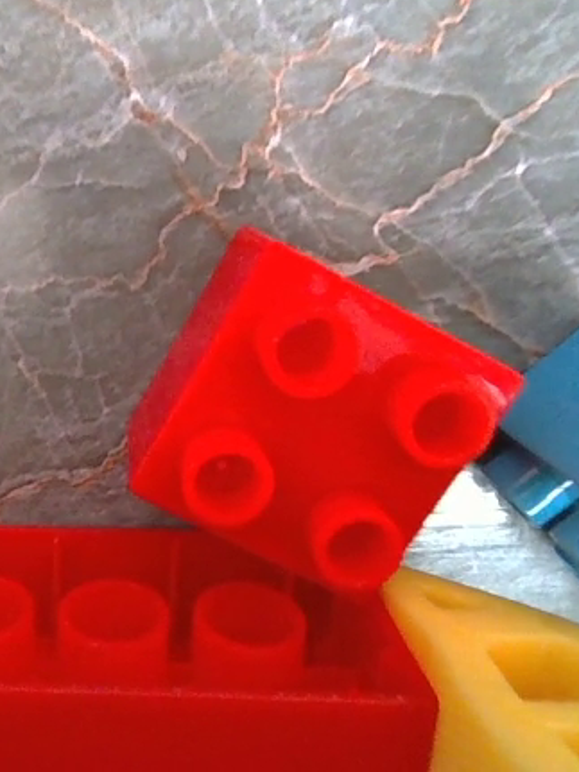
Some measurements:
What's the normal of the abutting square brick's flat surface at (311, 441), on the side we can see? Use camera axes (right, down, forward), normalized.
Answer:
(0.21, 0.22, -0.95)
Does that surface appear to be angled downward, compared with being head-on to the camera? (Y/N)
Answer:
Y
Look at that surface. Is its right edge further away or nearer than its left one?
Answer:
further away
